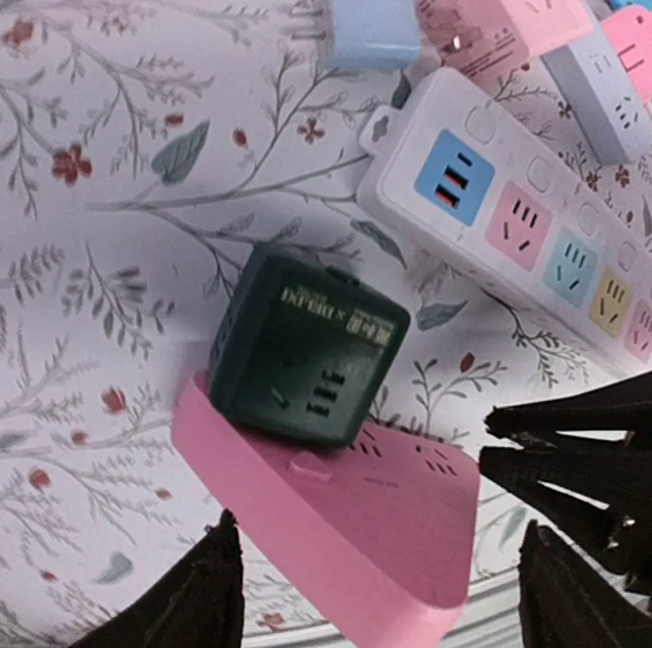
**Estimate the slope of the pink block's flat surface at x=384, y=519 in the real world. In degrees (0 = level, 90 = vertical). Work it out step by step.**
Normal (right, down, forward): [0.44, -0.87, -0.21]
Up: [0.28, 0.12, -0.95]
Result: 77°

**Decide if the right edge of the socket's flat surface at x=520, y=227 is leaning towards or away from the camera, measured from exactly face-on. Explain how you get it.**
Normal (right, down, forward): [0.29, 0.12, -0.95]
Result: away from the camera

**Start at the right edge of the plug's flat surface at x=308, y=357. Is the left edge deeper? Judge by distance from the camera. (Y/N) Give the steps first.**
Normal (right, down, forward): [0.24, 0.27, -0.93]
Result: N

